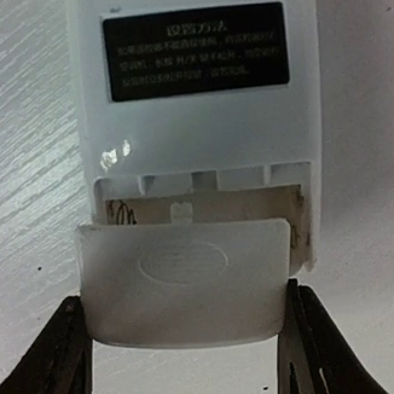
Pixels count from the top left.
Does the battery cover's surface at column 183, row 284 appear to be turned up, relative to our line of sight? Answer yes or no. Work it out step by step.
Normal (right, down, forward): [0.04, 0.24, -0.97]
Result: No.

